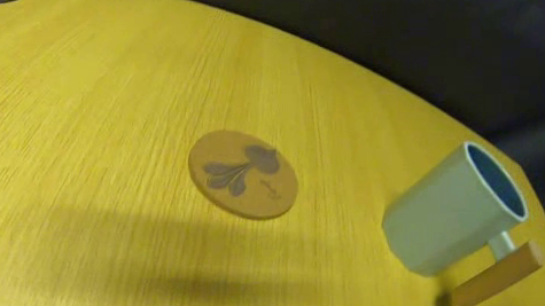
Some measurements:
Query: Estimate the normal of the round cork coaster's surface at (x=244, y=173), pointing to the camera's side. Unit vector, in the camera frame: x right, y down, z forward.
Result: [0.46, -0.66, -0.60]
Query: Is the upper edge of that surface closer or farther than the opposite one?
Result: farther
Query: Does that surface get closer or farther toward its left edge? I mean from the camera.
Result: closer
